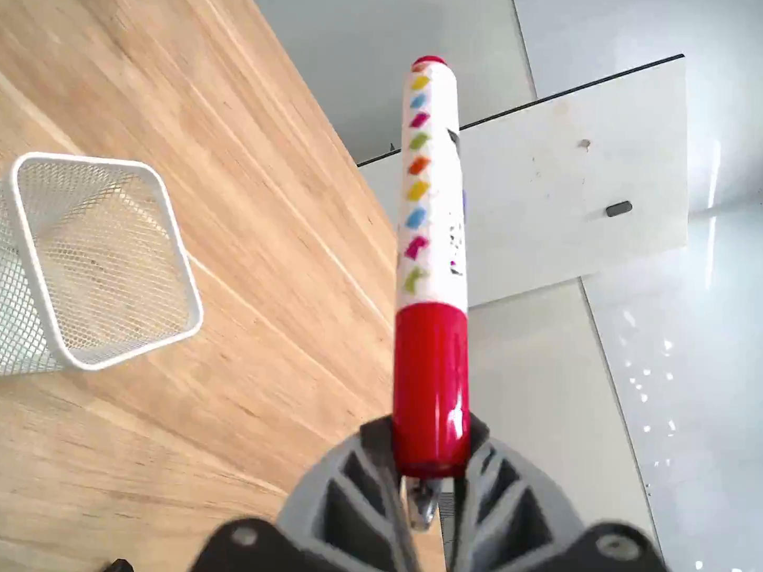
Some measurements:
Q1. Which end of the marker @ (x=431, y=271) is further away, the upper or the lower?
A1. Upper.

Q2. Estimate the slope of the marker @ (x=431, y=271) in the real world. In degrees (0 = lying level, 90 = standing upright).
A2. 6 deg.

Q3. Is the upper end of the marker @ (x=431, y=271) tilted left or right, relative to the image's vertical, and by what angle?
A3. 0 deg.

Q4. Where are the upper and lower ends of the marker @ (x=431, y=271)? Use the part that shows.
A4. (x=431, y=56) and (x=431, y=478)

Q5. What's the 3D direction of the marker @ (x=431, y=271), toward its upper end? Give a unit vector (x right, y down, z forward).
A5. (0.05, -0.83, 0.56)

